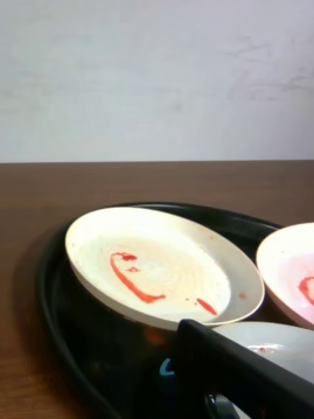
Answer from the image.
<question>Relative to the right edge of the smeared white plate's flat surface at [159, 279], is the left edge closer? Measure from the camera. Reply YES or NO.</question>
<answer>YES</answer>
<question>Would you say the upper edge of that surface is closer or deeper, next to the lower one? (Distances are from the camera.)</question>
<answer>deeper</answer>
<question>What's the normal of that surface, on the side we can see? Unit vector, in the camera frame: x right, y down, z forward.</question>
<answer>x=0.26, y=-0.85, z=-0.47</answer>
